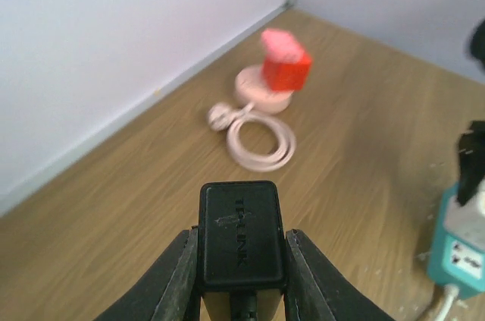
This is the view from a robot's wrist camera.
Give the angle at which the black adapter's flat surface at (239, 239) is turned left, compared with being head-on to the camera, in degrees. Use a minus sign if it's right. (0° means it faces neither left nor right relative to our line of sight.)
-2

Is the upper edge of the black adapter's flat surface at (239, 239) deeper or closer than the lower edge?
Deeper

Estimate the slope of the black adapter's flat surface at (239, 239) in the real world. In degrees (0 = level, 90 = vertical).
6 degrees

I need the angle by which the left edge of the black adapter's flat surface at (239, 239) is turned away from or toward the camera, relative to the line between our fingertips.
Toward by 3 degrees

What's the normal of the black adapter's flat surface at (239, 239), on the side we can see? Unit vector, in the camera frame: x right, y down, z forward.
[0.03, -0.62, -0.78]

